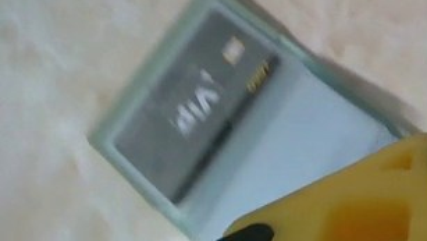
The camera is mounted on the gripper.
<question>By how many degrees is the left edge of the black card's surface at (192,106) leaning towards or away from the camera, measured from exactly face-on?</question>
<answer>36° away from the camera</answer>
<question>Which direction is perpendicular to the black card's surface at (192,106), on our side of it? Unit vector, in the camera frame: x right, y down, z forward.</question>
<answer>x=-0.56, y=-0.11, z=-0.82</answer>
